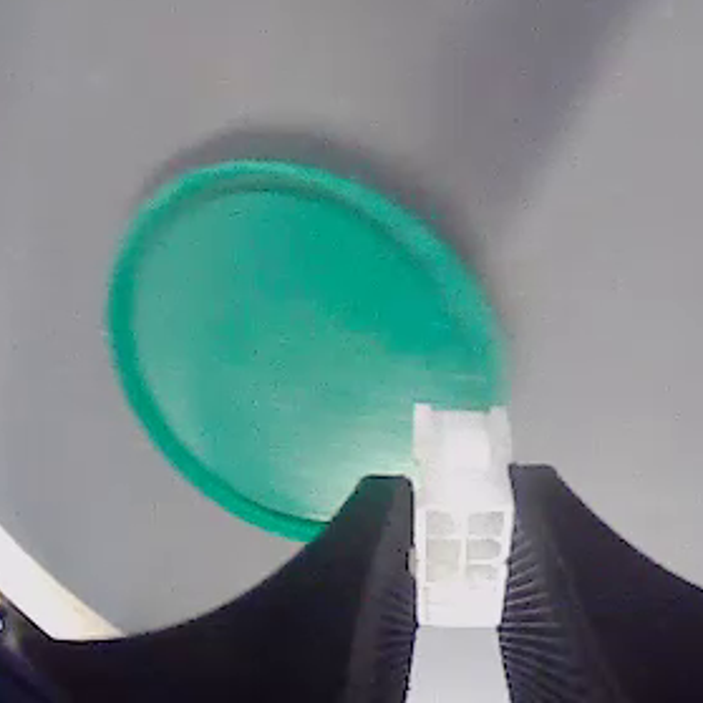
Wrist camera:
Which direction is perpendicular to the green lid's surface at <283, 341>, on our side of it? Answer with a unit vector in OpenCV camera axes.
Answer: (-0.26, 0.30, -0.92)
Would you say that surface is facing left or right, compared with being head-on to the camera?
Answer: left
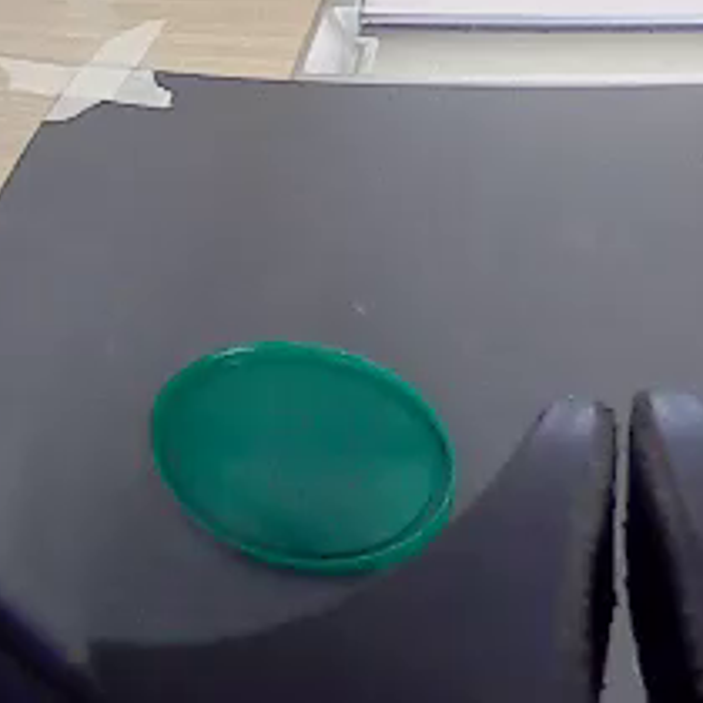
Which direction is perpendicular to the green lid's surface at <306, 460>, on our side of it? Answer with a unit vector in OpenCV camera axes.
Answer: (-0.13, -0.68, -0.72)
